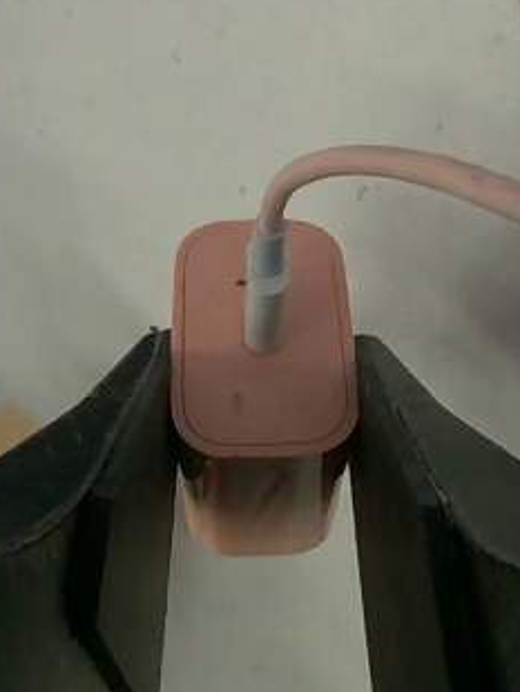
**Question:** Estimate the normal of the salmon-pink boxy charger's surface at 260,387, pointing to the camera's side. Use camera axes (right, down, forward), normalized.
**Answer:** x=0.00, y=-0.46, z=-0.89

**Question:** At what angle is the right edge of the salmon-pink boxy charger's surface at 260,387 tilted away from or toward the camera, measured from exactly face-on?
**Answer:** 0 deg

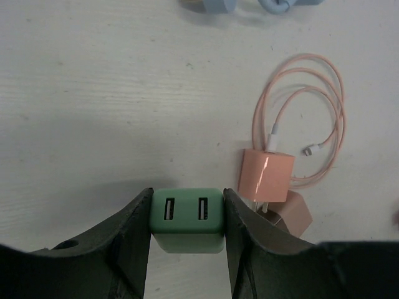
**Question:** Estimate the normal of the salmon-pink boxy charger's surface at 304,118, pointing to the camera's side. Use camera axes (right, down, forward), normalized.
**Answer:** x=0.42, y=0.12, z=-0.90

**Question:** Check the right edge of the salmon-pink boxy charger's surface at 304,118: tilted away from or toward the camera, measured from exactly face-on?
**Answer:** Away from the camera

